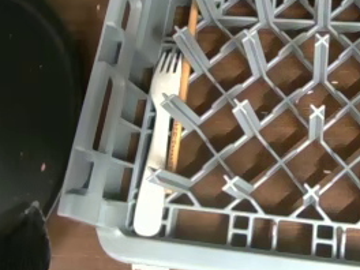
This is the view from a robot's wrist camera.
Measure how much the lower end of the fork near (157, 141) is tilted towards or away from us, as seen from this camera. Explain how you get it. Ends: lower (146, 236); upper (169, 51)
Axis, upper to lower (right, down, forward): x=-0.10, y=0.99, z=-0.14
Result: towards by 7°
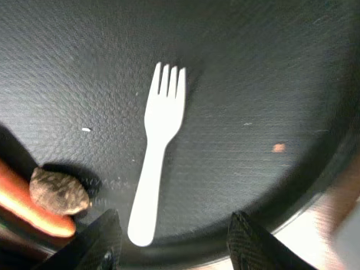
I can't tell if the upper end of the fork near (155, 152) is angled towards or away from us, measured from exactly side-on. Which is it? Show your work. Ends: upper (174, 65); lower (136, 245)
Axis, lower to upper (right, down, forward): x=0.22, y=-0.90, z=-0.39
Result: towards
